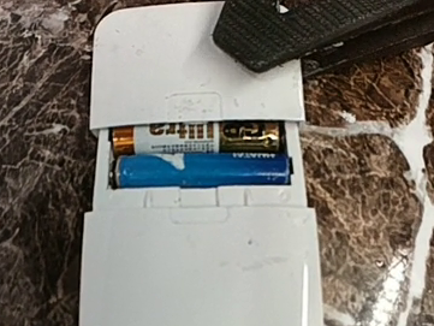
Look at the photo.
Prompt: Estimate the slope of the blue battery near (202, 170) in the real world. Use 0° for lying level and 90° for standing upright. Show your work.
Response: Ends: left (115, 174); right (290, 170)
Axis, right to left (right, down, forward): [-1.00, 0.02, -0.02]
Up: [0.05, -0.46, -0.89]
Result: 2 degrees

